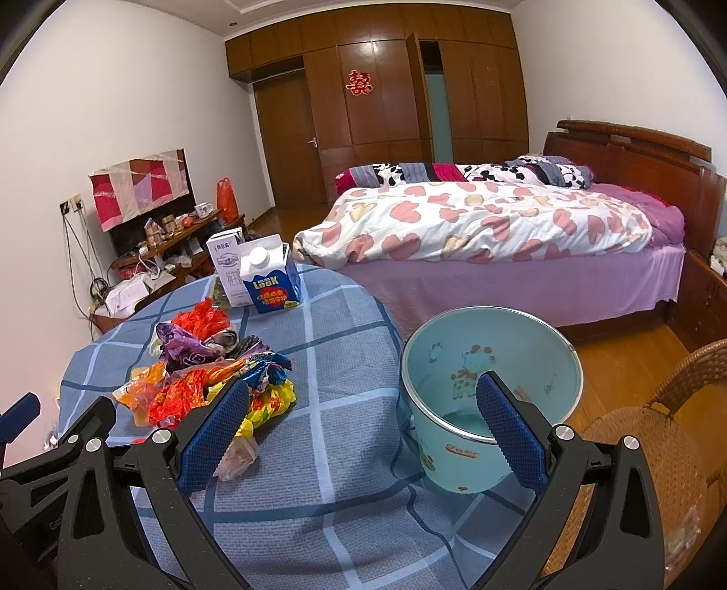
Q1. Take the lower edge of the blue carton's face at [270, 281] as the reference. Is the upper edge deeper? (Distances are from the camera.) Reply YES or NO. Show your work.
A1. Normal (right, down, forward): (0.16, 0.60, -0.79)
Result: NO

